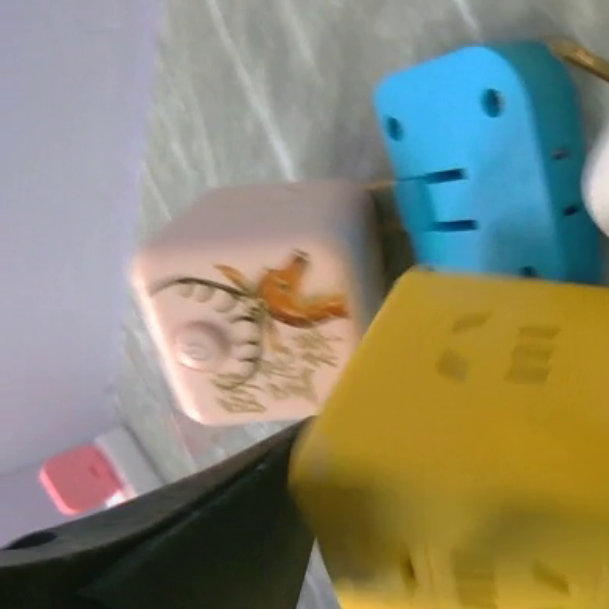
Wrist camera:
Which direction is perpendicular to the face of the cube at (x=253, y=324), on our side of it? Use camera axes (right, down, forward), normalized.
x=-0.19, y=0.40, z=-0.90

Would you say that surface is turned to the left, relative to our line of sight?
Yes.

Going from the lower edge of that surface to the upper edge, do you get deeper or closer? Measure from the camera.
Closer.

